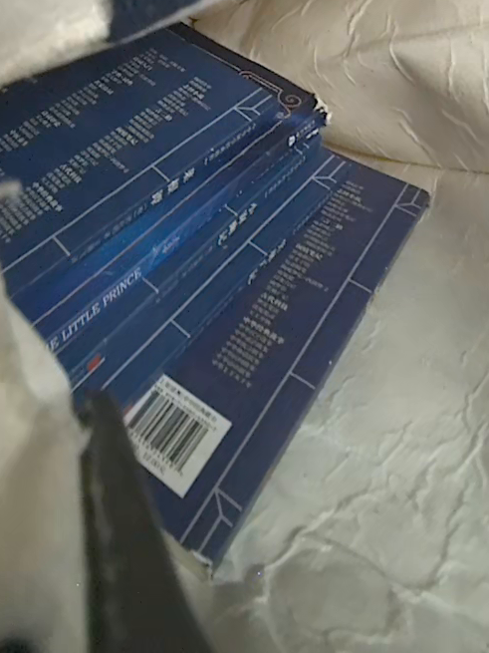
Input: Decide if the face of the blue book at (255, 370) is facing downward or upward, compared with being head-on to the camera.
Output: upward
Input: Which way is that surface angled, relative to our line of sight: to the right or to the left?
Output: to the right
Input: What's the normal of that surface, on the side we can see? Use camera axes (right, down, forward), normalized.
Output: x=0.29, y=-0.49, z=-0.82
